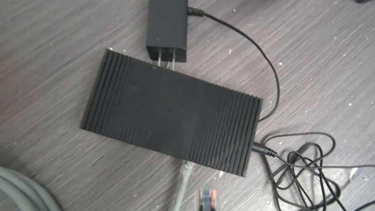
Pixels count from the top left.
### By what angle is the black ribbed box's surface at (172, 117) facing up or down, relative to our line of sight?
up by 11°

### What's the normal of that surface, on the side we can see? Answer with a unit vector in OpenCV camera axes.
(0.00, -0.25, -0.97)

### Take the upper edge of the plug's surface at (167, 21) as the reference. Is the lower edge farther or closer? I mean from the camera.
closer

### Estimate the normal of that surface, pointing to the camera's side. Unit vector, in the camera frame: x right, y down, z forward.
(-0.01, -0.29, -0.96)

